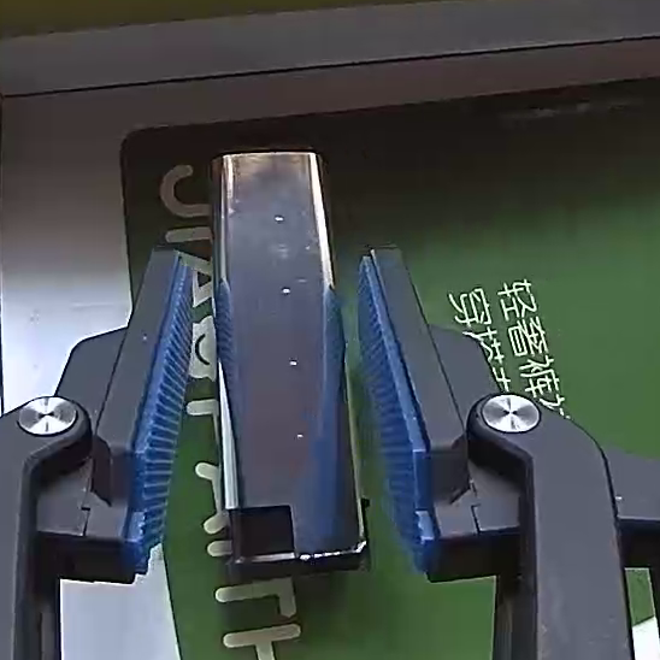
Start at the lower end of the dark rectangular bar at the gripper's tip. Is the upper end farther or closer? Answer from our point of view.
Farther.
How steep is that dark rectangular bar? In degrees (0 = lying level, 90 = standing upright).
0°.
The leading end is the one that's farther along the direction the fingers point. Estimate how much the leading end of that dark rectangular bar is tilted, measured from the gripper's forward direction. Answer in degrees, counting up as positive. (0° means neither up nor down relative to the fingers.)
40
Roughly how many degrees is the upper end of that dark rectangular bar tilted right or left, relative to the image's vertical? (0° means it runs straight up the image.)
Left by 7°.
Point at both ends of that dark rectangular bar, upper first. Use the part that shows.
x=257, y=151 and x=311, y=580
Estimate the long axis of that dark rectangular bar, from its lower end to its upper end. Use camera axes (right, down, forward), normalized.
(-0.15, -0.95, 0.26)
